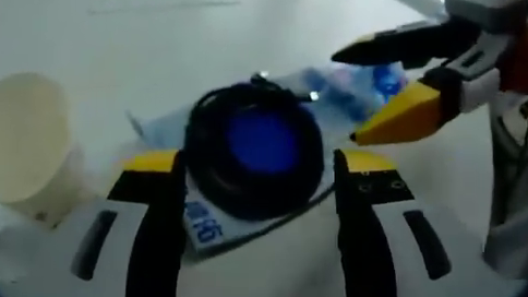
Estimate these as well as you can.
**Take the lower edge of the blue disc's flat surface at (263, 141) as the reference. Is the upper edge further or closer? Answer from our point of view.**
further

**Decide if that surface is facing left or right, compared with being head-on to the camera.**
right

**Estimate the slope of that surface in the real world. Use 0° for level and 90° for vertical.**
1 deg

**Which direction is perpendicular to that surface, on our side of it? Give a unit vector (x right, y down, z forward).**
[0.27, -0.58, -0.76]

